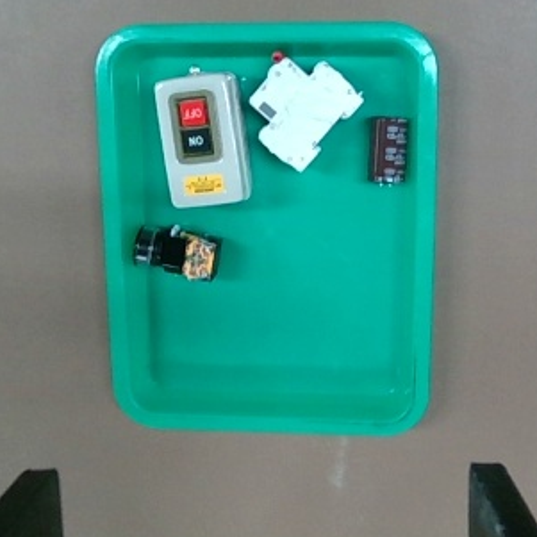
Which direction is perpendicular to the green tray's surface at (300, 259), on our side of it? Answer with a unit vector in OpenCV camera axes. x=-0.13, y=0.27, z=-0.95
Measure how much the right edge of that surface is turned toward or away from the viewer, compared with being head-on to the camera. 5 degrees toward the viewer
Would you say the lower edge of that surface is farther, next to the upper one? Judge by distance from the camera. yes
